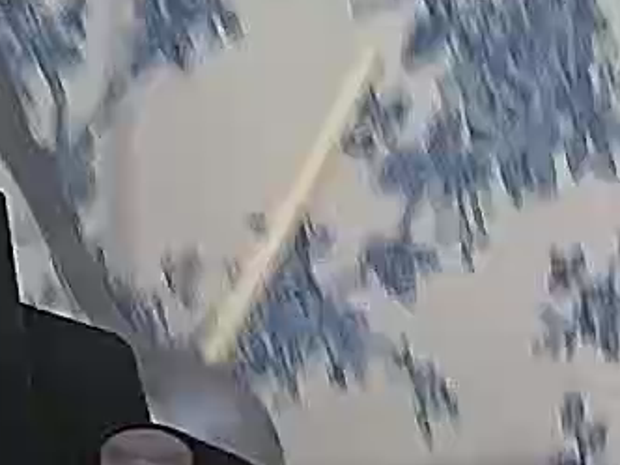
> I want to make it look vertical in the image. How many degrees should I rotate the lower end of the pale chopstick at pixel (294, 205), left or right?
turn it right by 28 degrees
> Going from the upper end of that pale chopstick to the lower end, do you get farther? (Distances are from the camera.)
no
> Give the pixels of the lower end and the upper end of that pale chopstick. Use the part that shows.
(207, 361) and (374, 44)
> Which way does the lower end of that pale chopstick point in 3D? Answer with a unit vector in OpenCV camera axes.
x=-0.39, y=0.77, z=-0.50
